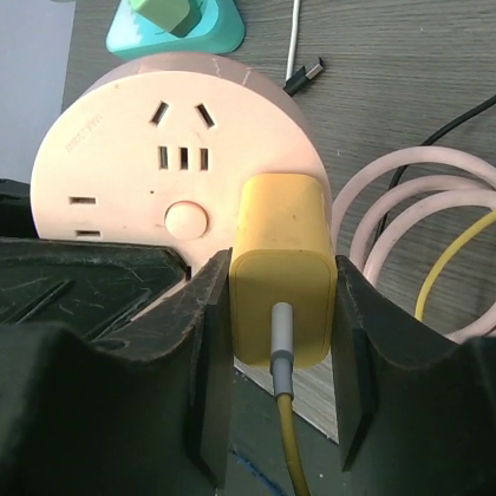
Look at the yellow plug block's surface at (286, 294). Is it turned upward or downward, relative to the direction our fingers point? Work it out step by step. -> Normal (right, down, forward): [-0.05, 0.51, -0.86]
Fingers: [0.07, -0.81, 0.58]
Result: Upward
